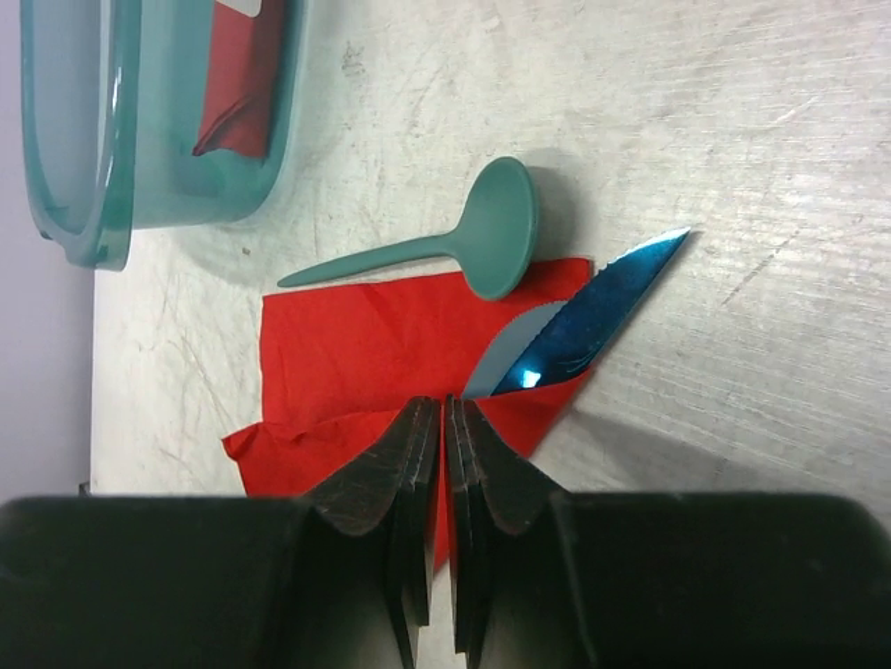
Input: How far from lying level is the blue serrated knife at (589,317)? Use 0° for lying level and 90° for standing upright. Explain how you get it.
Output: Ends: upper (681,223); lower (503,405)
Axis, lower to upper (right, down, forward): [0.57, -0.69, -0.44]
Up: [-0.72, 0.03, -0.69]
Result: 7°
